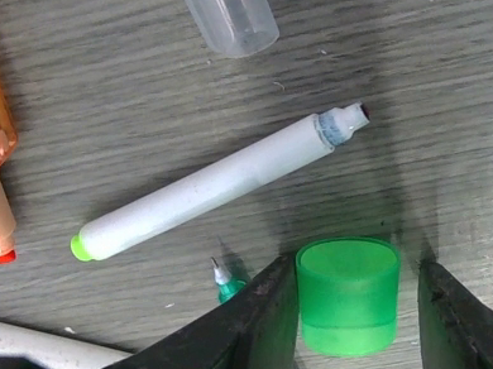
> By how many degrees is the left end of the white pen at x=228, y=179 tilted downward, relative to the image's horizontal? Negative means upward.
26
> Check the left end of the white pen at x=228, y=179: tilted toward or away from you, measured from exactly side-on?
Away from me
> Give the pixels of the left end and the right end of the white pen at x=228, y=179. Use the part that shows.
x=74, y=254 and x=367, y=111
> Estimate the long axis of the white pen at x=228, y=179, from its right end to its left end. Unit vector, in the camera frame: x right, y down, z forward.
(-0.79, 0.39, 0.47)
